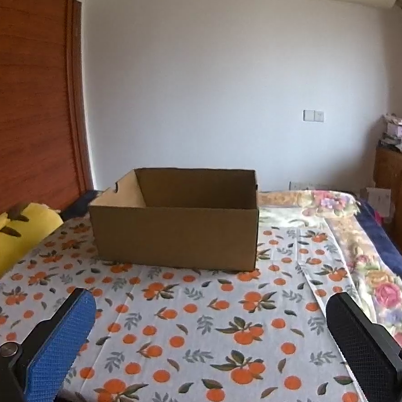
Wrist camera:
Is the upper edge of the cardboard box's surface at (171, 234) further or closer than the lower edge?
closer
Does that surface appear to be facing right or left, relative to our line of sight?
left
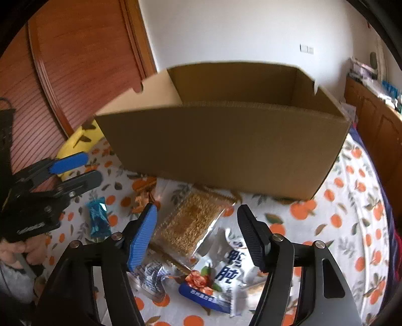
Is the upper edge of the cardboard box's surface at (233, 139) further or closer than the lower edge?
closer
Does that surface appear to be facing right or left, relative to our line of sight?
left
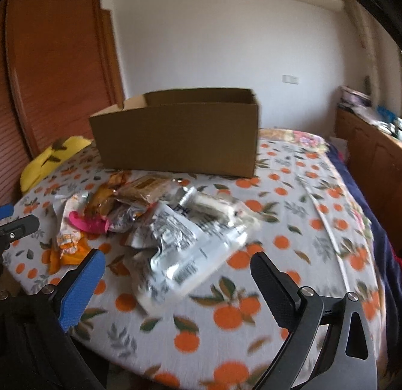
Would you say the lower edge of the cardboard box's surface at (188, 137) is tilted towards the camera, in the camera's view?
no
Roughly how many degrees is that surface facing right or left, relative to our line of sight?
left by 16°
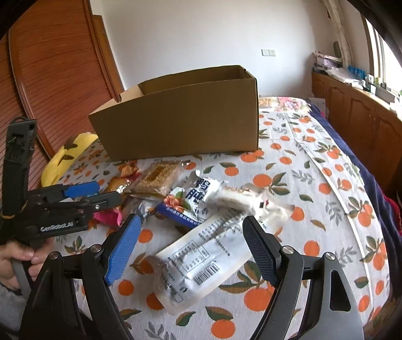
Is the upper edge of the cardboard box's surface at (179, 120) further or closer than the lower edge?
closer
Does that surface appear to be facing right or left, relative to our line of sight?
left
